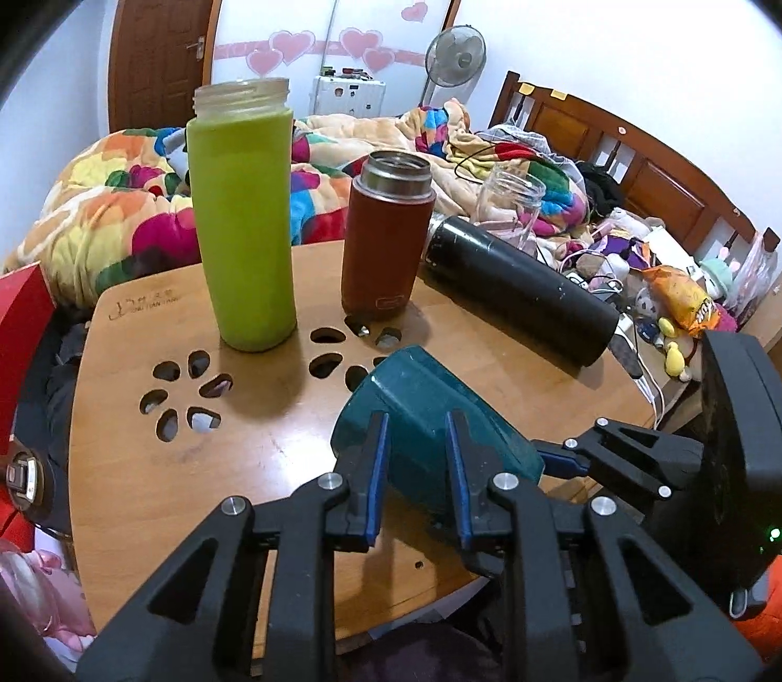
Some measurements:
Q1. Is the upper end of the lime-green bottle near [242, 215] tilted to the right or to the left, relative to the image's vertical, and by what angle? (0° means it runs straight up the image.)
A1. left by 4 degrees

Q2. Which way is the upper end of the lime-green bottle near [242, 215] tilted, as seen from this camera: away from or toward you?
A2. toward

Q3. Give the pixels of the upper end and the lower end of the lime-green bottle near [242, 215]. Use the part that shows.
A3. [243, 80] and [262, 350]

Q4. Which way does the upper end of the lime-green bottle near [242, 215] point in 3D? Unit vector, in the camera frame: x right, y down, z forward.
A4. [0.14, -0.68, -0.72]

